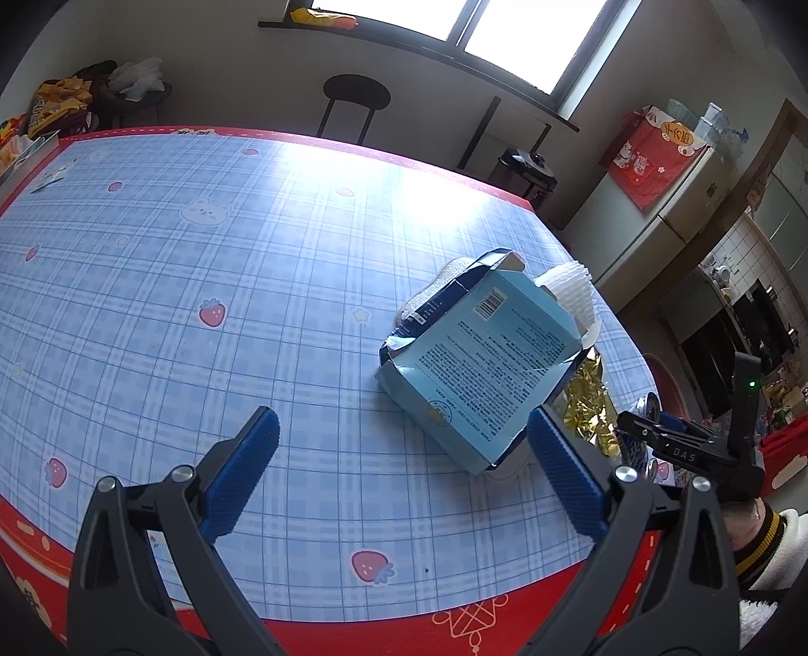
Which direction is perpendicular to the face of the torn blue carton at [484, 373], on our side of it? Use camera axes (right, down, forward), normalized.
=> x=-0.01, y=-0.47, z=-0.88
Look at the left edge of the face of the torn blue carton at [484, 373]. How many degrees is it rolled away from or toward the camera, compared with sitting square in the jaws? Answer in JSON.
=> {"direction": "away", "degrees": 1}
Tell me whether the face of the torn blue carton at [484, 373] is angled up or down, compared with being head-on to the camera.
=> Up
